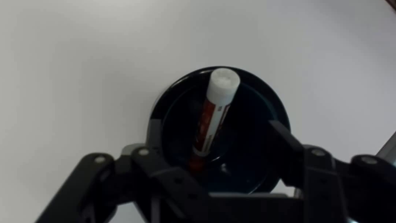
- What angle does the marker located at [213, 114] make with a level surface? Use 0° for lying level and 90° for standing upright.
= 45°
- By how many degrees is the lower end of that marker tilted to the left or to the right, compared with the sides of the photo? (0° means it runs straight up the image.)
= Left by 19°
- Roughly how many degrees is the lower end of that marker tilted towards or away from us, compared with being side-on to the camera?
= Away by 50°
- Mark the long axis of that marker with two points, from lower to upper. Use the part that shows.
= [197, 159] and [228, 69]
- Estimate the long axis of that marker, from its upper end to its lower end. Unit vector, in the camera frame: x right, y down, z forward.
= (-0.17, 0.64, 0.75)
